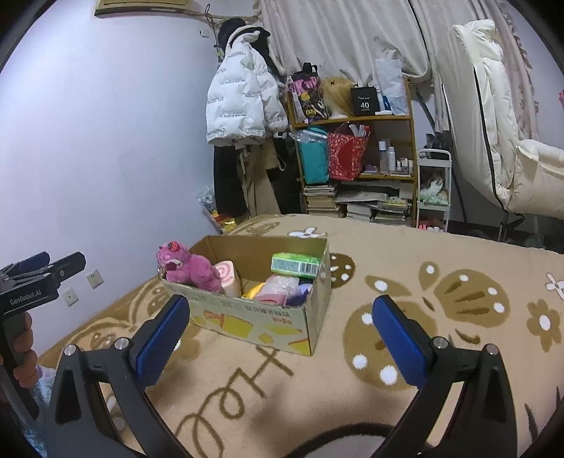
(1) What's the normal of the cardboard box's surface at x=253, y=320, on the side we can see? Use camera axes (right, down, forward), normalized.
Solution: x=-0.32, y=0.50, z=-0.80
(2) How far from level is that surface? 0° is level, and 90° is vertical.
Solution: 87°
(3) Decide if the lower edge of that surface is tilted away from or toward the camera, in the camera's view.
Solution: away from the camera
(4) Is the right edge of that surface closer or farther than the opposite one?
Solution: closer
